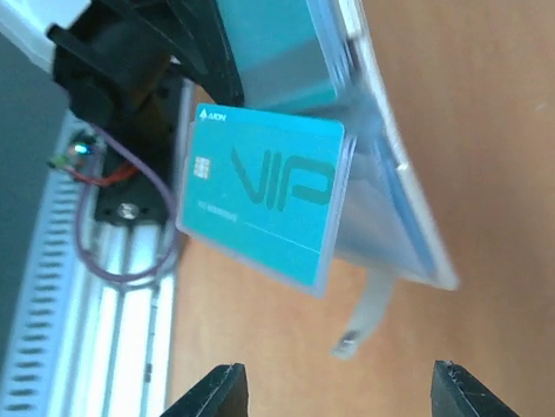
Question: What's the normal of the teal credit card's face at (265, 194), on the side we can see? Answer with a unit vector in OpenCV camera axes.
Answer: x=-0.73, y=-0.07, z=-0.67

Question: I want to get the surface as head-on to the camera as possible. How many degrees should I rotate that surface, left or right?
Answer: Turn it right by 49 degrees

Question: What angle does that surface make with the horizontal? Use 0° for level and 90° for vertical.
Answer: 47 degrees

